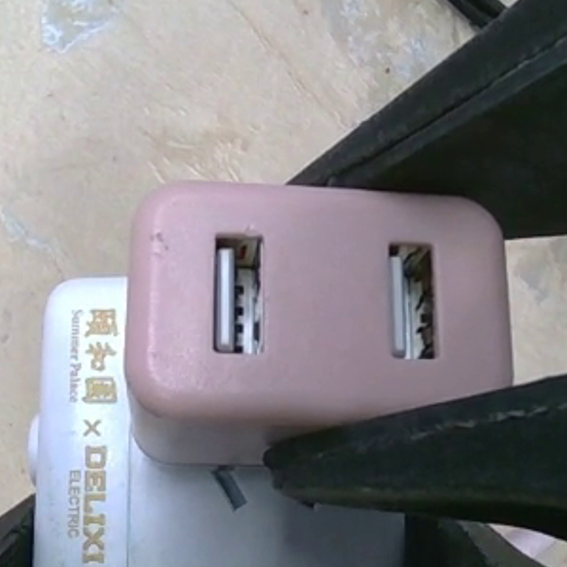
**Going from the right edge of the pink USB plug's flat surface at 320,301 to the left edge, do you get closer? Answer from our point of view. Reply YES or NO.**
YES

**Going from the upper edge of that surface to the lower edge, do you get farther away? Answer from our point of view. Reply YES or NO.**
NO

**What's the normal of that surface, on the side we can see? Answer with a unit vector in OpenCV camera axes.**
x=0.11, y=-0.30, z=-0.95

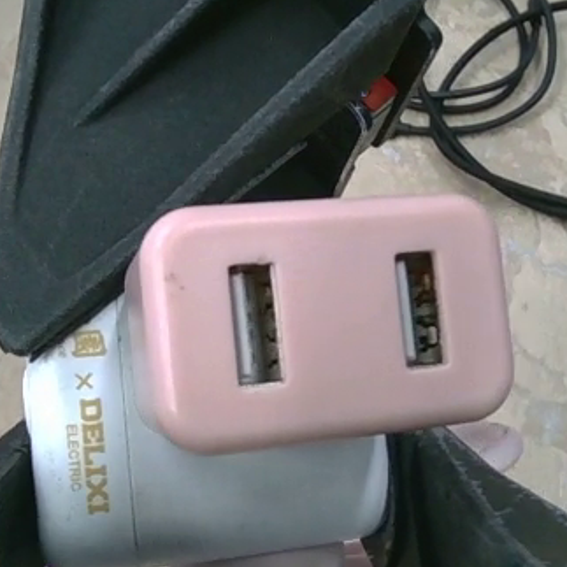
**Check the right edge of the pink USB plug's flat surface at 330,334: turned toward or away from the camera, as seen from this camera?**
away

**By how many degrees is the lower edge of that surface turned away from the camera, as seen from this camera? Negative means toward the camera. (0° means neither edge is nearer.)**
0

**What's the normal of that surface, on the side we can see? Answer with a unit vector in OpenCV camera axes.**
x=0.16, y=-0.06, z=-0.99

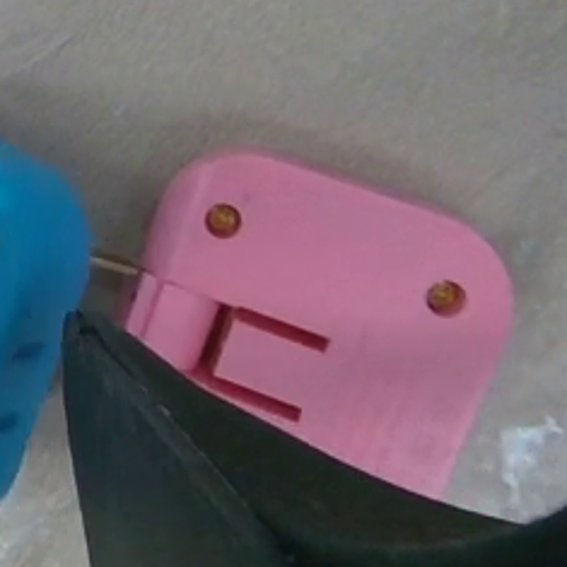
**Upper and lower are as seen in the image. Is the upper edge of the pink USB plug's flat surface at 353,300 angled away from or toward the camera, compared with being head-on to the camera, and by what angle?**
12° toward

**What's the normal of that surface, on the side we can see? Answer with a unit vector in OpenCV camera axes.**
x=0.04, y=0.20, z=-0.98

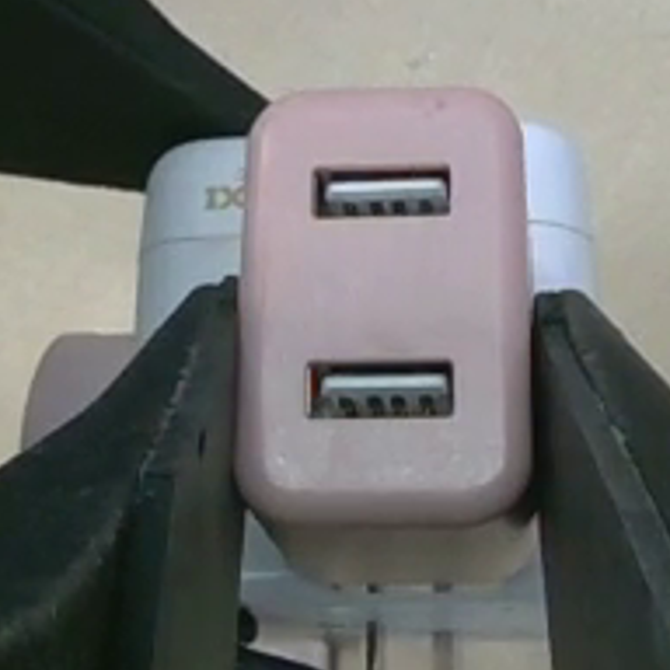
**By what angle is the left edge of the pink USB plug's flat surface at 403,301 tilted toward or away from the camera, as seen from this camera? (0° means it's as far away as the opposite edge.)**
5° away

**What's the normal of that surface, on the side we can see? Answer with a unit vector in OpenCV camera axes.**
x=-0.12, y=-0.26, z=-0.96

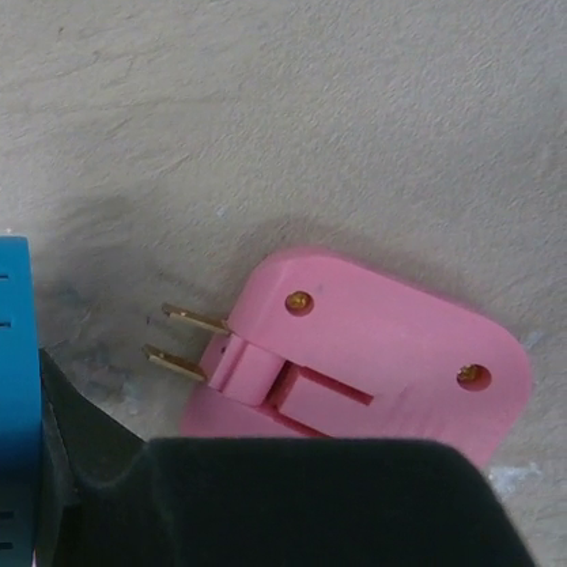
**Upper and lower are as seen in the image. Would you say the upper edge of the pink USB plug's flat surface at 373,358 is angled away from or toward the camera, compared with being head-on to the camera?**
toward

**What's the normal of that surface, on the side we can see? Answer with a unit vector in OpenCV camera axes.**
x=0.06, y=0.20, z=-0.98

